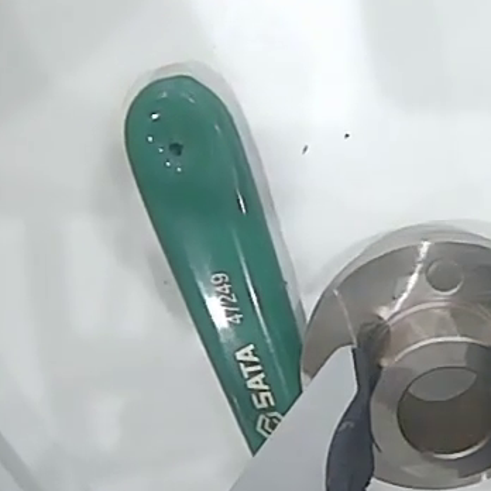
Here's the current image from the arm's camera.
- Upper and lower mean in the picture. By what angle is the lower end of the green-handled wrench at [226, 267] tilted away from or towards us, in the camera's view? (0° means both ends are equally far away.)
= Away by 17°.
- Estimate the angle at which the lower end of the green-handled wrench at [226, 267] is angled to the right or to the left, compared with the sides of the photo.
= Right by 18°.
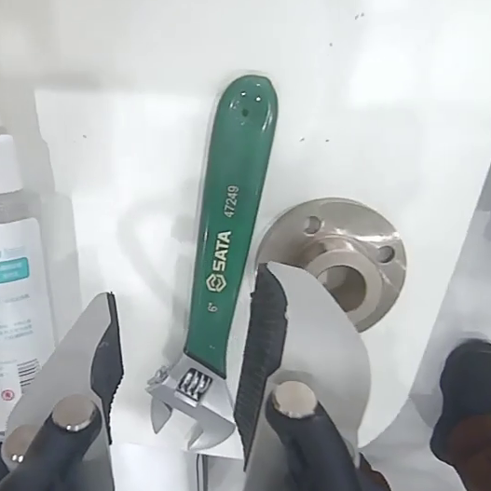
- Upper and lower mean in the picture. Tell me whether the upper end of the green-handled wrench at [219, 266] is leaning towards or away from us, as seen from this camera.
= Towards.
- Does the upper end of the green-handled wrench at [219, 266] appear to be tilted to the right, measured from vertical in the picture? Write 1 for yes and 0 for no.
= 1
